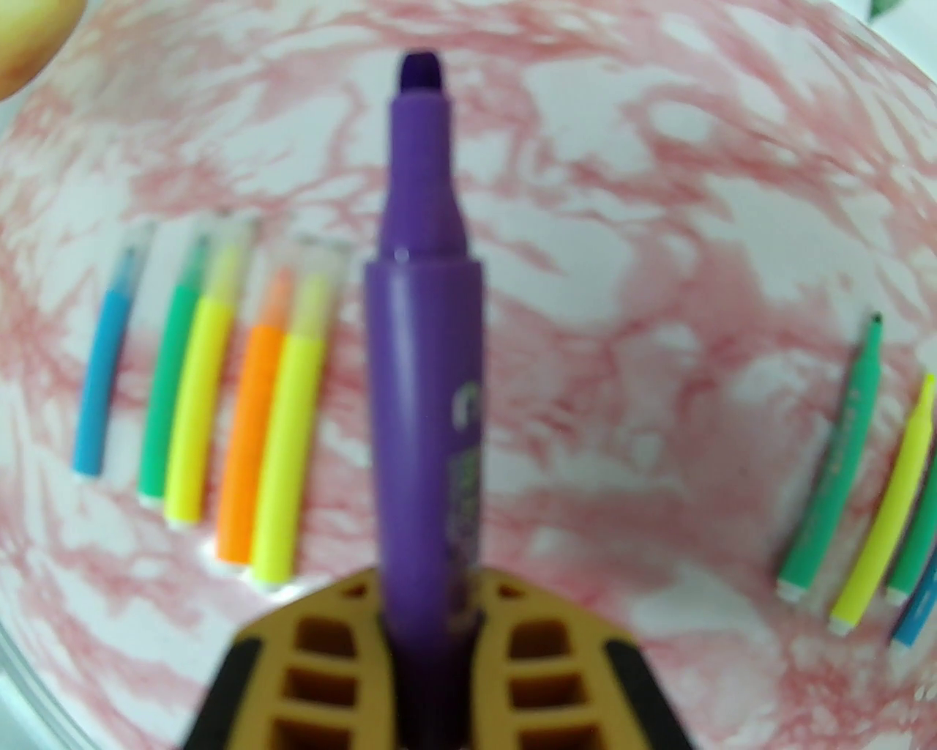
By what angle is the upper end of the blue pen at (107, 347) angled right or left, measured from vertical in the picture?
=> right by 13°
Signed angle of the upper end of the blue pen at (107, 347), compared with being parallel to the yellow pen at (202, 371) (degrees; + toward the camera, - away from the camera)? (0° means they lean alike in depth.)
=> 0
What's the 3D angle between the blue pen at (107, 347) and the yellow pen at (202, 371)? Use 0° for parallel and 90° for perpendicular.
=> 0°
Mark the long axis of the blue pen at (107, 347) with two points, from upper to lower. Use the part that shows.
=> (144, 220) and (86, 477)
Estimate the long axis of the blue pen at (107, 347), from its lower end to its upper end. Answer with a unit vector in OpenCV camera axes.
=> (0.12, -0.97, 0.19)
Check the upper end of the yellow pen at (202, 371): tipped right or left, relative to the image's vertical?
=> right
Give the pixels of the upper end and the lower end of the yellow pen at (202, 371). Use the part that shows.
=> (242, 217) and (180, 527)
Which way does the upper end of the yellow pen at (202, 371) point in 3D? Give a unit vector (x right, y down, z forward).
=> (0.12, -0.97, 0.19)
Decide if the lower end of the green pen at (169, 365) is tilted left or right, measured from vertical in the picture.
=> left
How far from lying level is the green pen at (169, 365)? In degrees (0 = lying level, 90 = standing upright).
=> 2°
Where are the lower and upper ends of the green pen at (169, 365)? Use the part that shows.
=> (149, 505) and (206, 226)
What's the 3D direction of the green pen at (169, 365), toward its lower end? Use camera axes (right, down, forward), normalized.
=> (-0.12, 0.97, -0.19)
